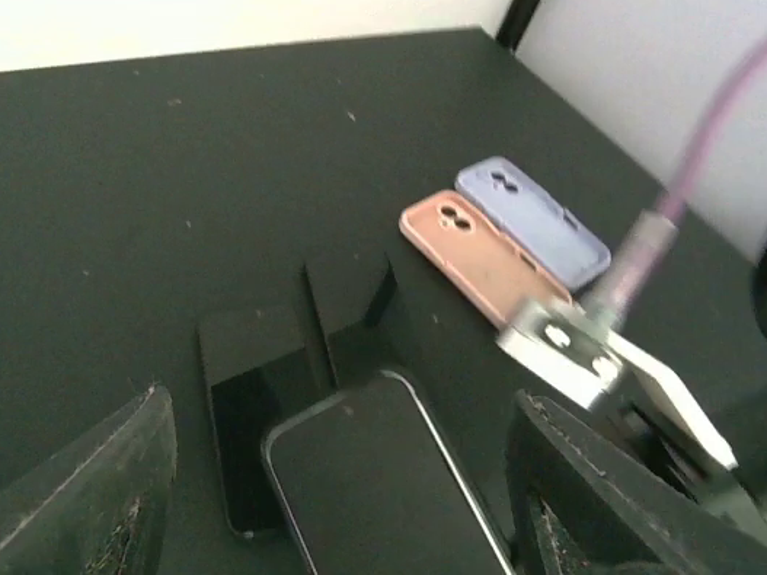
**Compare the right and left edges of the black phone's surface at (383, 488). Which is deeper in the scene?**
the left edge

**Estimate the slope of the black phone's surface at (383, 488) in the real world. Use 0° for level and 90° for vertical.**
42°

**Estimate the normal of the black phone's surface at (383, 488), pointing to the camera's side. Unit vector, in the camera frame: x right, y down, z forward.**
x=-0.22, y=-0.12, z=-0.97

